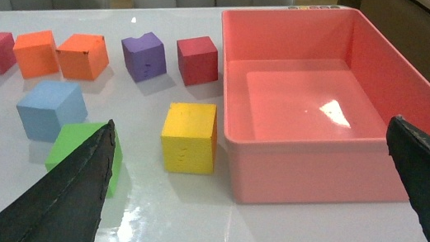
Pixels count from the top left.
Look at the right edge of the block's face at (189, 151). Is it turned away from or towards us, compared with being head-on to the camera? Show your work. Normal (right, down, forward): x=-0.10, y=0.66, z=-0.74
Result: towards us
